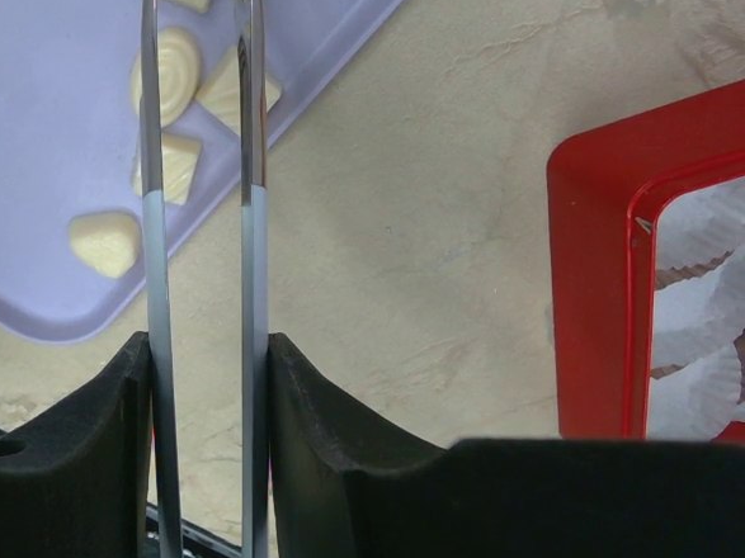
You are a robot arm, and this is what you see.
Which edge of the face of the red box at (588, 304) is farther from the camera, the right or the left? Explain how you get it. Normal (right, down, forward): (-0.94, 0.31, -0.13)
Result: the left edge
